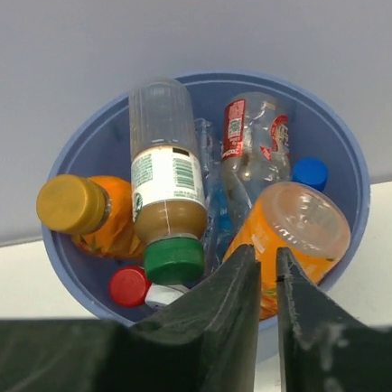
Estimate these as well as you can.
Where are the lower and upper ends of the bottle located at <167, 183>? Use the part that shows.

<176, 284> and <157, 78>

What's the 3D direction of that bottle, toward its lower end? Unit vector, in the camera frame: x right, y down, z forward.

(0.11, 0.85, -0.52)

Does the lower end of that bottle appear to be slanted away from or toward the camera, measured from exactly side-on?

Toward

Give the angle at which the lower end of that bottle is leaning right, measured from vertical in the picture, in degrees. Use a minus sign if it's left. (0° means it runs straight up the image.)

5

